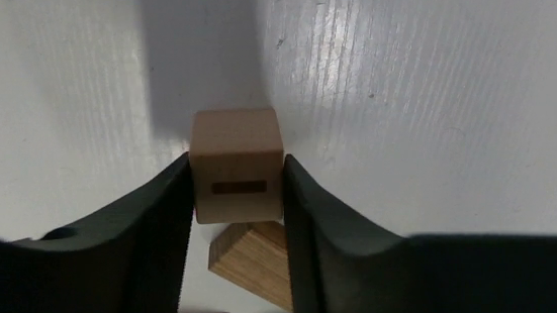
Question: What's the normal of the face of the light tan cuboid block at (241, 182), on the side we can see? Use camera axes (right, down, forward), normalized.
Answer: x=0.07, y=0.52, z=-0.85

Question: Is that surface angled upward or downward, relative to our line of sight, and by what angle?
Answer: Downward by 35 degrees.

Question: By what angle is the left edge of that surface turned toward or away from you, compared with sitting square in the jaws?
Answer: Toward me by 2 degrees.

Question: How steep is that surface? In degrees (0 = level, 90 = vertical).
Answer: 3 degrees.

